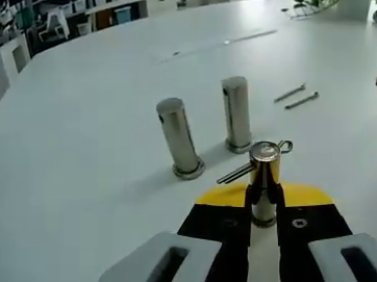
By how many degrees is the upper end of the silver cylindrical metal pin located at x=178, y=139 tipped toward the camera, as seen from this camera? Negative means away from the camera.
41
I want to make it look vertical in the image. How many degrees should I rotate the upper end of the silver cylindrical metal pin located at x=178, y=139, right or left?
Turn it 16 degrees right.
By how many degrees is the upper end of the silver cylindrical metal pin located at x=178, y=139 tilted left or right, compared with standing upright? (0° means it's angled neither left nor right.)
0 degrees.
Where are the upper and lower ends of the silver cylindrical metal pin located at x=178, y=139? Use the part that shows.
x=167, y=98 and x=191, y=179
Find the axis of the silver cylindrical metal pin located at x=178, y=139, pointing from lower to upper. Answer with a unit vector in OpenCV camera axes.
(-0.19, -0.74, -0.65)
